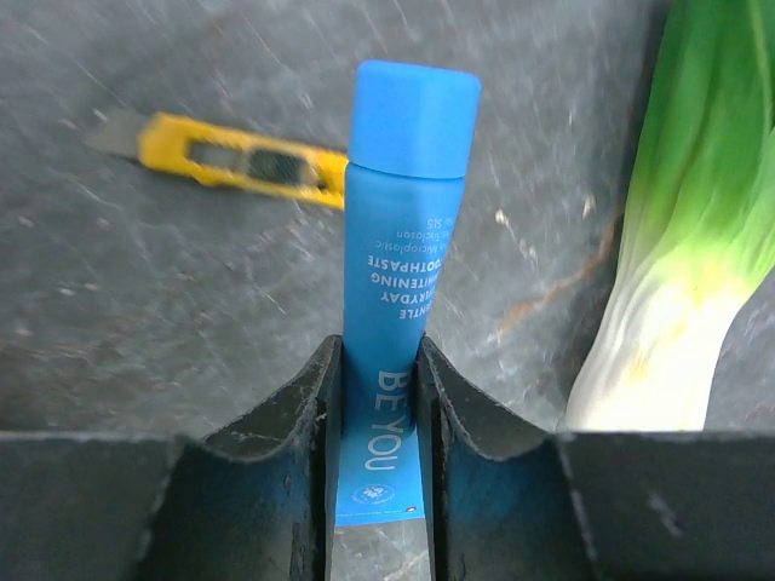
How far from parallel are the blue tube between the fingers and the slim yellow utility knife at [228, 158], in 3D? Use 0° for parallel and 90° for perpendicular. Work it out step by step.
Ends: upper [416, 65]; lower [367, 514]
Axis, lower to upper (right, down, forward): (0.09, -0.87, -0.49)
Other ends: right [347, 185]; left [86, 125]
Other axis, left to right: (0.97, 0.20, 0.12)
Result: 82°

